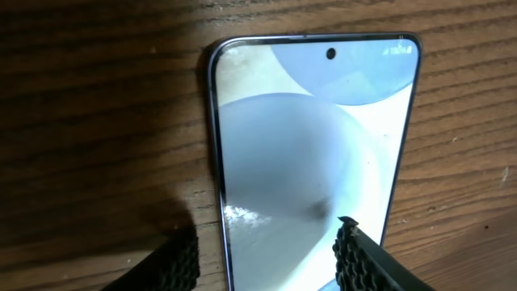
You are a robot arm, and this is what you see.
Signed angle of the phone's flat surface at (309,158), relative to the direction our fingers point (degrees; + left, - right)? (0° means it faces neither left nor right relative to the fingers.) -18
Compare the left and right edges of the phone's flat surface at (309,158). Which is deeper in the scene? Right.
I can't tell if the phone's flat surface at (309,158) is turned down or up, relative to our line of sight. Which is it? Down.
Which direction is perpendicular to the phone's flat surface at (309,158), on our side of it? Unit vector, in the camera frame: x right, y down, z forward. x=0.30, y=0.37, z=-0.88
